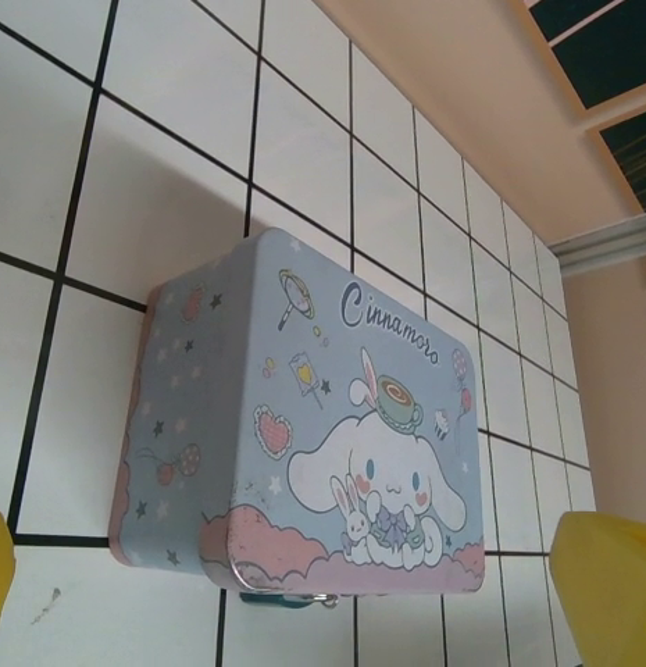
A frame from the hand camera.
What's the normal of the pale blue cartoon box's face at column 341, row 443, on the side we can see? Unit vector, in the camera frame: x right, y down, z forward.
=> x=0.77, y=-0.21, z=-0.61
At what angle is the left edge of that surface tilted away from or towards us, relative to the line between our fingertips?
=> 46° towards us
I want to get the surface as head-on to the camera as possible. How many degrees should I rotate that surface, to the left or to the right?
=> Turn it 52° to the left
